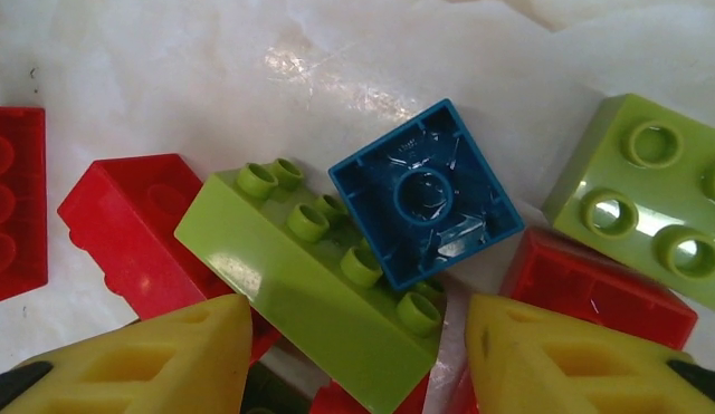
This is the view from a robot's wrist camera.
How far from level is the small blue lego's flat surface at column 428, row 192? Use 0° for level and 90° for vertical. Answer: 5°.
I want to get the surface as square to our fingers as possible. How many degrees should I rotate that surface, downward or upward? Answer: Turn it down by 25°.
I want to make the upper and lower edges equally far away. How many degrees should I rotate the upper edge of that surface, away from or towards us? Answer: Turn it away from us by 6°.
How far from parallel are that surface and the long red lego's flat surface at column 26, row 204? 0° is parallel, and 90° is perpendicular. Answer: 81°.
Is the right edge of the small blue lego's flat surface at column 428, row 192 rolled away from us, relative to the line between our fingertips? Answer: No.
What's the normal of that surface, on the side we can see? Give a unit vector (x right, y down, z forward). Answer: [-0.19, 0.14, -0.97]
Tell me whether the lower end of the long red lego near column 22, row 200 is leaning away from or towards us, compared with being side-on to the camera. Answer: Away.
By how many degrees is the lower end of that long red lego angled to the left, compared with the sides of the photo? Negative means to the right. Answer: -1
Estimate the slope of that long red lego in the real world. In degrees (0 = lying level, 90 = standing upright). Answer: 0°.
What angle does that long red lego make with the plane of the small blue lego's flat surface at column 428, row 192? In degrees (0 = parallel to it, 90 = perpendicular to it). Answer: 2°.
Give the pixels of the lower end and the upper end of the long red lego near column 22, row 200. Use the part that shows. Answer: column 24, row 295 and column 21, row 107
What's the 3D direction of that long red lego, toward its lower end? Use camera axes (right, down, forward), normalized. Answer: [-0.03, 0.98, 0.18]
